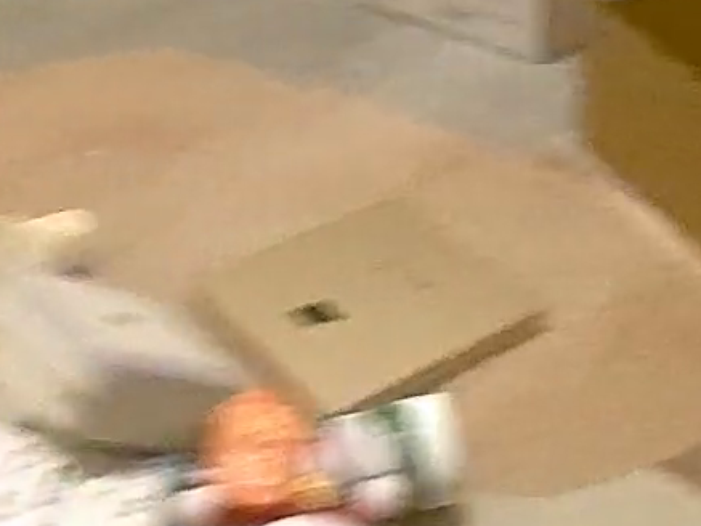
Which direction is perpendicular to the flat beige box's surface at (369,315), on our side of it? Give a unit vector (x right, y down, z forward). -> [-0.03, -0.81, -0.59]
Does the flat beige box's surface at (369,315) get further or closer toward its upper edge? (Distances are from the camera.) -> Further.
